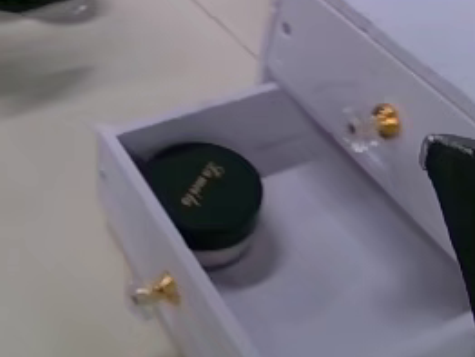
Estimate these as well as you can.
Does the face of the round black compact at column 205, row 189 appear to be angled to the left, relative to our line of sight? no
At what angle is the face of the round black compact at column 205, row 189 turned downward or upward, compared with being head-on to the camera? 41° up
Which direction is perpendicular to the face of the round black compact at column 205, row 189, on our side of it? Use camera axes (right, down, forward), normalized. x=0.16, y=-0.66, z=-0.73
